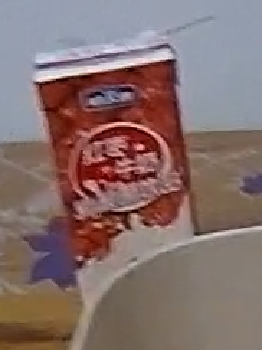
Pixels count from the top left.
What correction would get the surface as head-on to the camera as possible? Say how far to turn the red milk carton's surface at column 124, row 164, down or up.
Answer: Turn it up by 22°
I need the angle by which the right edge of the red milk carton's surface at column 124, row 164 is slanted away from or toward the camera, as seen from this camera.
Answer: Away by 3°
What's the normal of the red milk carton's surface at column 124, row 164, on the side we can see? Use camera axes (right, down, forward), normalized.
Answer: [0.06, 0.38, -0.92]
